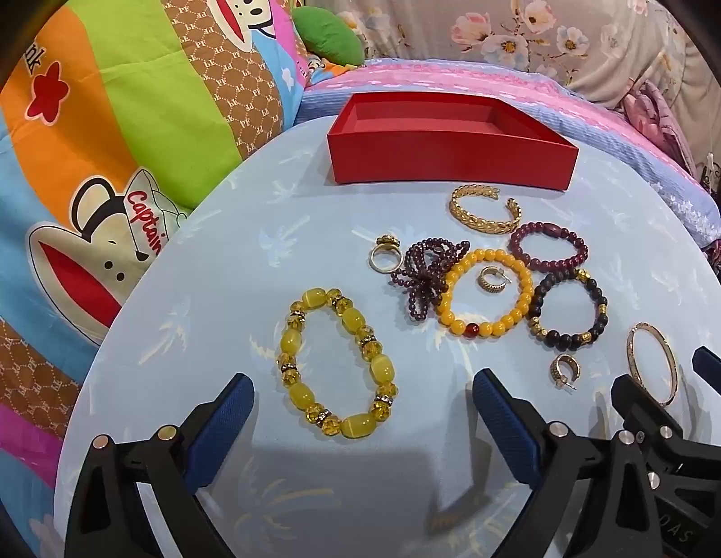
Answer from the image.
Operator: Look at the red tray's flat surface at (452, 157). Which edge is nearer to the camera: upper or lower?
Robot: upper
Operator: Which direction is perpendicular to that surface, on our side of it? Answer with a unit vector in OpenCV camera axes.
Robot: [-0.05, 0.75, -0.65]
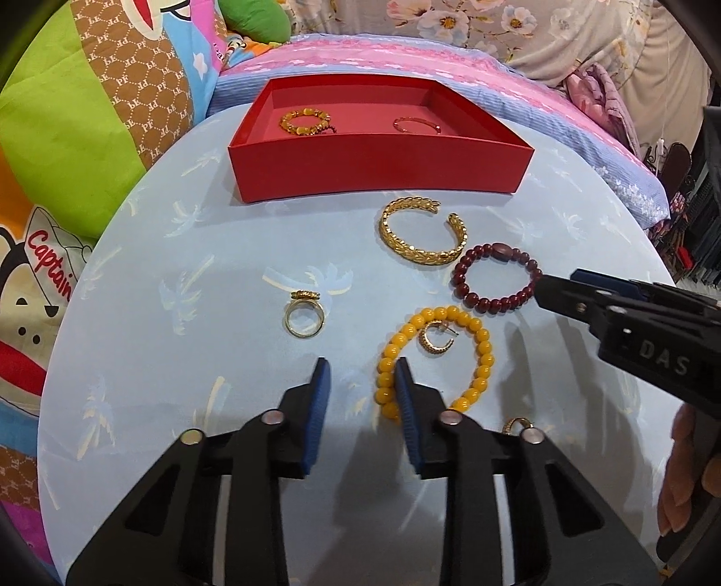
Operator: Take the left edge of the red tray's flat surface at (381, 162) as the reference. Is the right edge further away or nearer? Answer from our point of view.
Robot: further away
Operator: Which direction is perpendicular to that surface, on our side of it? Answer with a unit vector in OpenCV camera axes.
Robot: [0.16, 0.84, -0.52]
